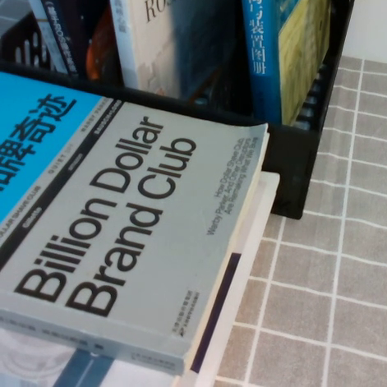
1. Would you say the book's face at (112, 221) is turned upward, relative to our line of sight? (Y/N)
Y
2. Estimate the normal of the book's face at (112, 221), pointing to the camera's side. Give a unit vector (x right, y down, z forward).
x=-0.01, y=-0.67, z=-0.74
